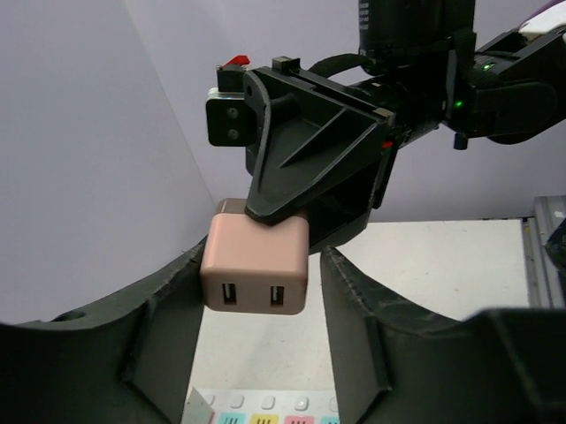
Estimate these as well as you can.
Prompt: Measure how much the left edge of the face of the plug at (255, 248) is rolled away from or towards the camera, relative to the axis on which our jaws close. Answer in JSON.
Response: {"direction": "towards", "degrees": 1}

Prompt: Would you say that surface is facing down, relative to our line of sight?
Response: no

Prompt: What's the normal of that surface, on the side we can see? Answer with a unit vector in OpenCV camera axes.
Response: (0.03, -0.70, -0.71)

